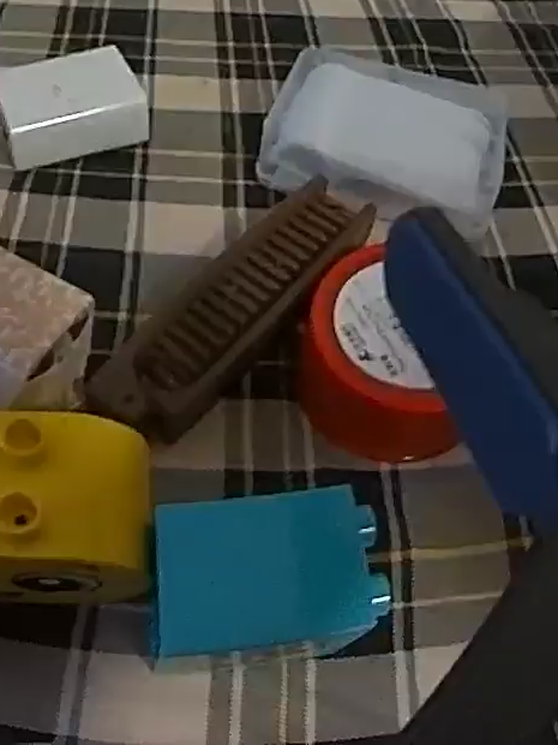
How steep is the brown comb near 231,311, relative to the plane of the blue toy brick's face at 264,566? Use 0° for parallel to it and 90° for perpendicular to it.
0 degrees
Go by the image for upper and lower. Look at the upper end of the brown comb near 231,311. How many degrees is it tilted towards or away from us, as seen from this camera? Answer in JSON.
{"direction": "away", "degrees": 34}
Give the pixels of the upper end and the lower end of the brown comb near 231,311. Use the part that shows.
344,182 and 110,432
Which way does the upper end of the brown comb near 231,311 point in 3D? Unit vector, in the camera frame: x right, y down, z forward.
(0.53, -0.67, 0.51)
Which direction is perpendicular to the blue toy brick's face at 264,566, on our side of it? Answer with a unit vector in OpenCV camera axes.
(0.15, -0.53, -0.83)
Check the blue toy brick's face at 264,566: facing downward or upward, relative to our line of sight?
up
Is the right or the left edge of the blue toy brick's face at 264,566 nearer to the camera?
left
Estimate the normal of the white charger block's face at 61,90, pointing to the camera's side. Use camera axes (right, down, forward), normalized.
(0.15, -0.43, -0.89)
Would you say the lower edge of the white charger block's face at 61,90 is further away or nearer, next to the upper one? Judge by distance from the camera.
nearer
